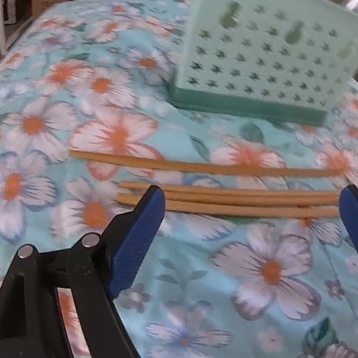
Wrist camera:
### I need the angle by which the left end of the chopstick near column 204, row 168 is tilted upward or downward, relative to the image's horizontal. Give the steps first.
Ends: left column 68, row 153; right column 342, row 173
Result: 4 degrees upward

